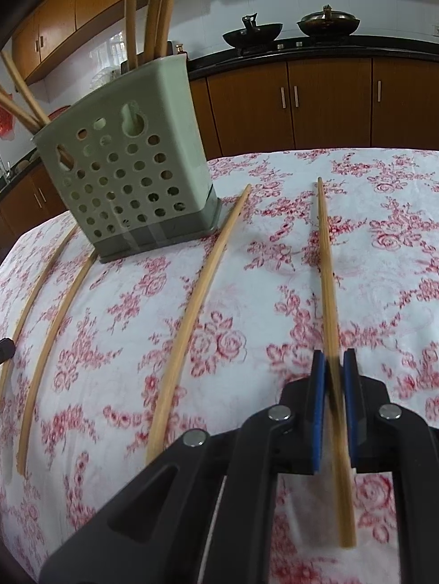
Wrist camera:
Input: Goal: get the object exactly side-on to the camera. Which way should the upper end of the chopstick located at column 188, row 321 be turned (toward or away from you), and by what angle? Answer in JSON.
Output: {"turn": "toward", "degrees": 36}
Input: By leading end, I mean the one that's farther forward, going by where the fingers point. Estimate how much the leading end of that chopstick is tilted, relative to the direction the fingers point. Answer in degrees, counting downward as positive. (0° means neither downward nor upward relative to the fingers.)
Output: -37
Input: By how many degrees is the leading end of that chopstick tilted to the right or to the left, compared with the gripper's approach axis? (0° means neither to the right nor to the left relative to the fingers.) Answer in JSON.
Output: {"direction": "right", "degrees": 3}
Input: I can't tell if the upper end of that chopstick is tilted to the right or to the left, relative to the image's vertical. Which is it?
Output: right
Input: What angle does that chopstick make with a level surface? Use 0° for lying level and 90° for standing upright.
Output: 1°
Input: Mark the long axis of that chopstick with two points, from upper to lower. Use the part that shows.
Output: column 251, row 184 and column 151, row 465
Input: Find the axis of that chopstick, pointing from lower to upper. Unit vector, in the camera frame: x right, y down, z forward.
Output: (0.29, -0.78, 0.56)
